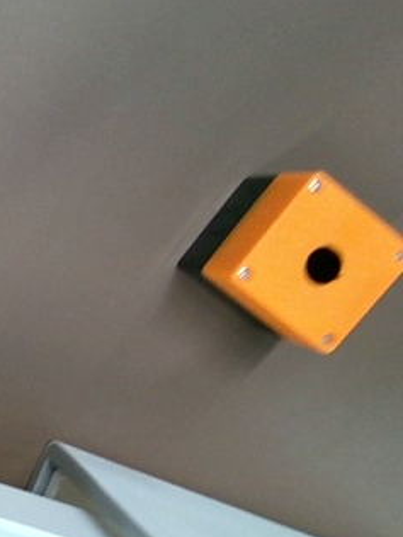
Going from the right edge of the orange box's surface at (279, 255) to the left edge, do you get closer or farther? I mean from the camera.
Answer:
closer
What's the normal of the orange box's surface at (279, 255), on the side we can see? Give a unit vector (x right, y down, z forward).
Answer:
x=0.47, y=0.12, z=-0.88
